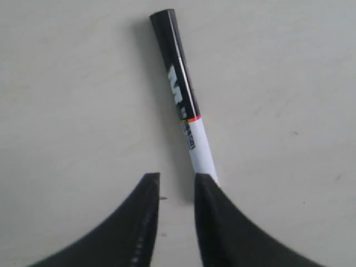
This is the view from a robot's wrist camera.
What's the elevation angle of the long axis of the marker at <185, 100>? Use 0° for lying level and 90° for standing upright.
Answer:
2°
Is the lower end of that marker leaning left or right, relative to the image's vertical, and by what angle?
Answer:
15° right
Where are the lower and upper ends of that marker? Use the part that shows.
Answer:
<209, 186> and <161, 10>
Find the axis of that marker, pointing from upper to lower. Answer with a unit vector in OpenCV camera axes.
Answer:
(0.27, 0.94, 0.22)
